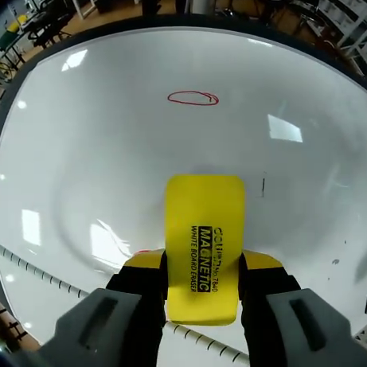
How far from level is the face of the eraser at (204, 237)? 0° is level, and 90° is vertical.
6°

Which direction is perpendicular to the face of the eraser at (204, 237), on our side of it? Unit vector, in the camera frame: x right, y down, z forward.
x=-0.13, y=-0.16, z=-0.98

